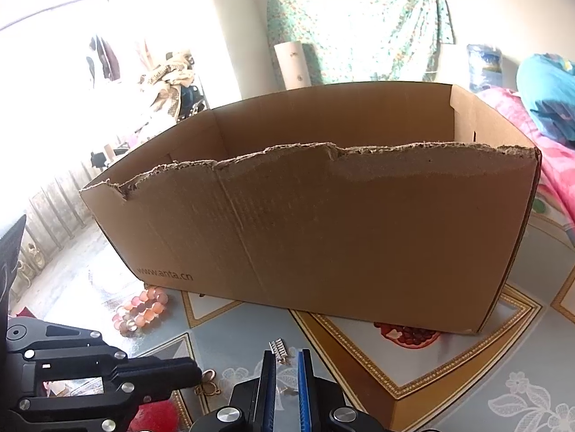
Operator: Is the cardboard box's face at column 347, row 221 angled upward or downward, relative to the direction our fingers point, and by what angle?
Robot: 39° down
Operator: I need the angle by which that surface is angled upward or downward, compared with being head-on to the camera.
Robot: 36° down
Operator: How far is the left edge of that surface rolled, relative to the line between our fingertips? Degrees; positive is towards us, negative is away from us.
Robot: -20
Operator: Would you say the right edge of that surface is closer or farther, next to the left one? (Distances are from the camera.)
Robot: Closer
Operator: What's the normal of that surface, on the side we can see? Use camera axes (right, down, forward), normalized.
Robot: [-0.35, 0.57, -0.74]
